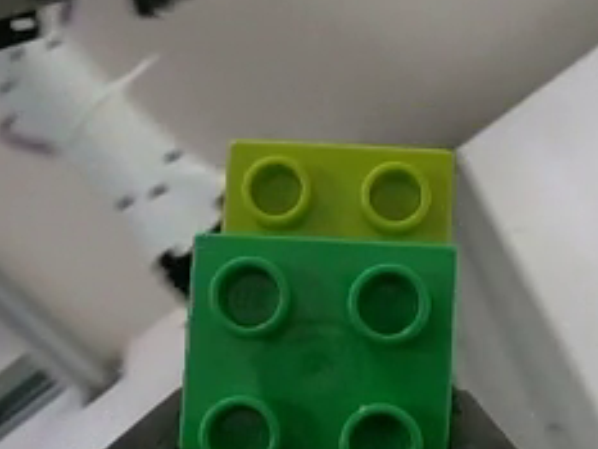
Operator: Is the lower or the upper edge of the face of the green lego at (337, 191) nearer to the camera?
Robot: lower
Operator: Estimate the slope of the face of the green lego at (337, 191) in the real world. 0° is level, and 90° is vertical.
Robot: 54°
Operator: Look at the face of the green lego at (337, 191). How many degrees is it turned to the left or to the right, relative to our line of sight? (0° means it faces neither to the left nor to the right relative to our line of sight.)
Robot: left by 2°
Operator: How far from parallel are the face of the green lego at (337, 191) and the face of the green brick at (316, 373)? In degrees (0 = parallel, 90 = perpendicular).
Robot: 5°
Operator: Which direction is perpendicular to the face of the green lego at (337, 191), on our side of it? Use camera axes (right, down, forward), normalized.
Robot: (-0.06, -0.27, -0.96)
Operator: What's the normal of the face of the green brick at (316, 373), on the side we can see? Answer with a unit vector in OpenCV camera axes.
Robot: (-0.07, -0.19, -0.98)
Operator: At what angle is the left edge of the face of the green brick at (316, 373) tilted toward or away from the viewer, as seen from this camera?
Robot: away by 3°
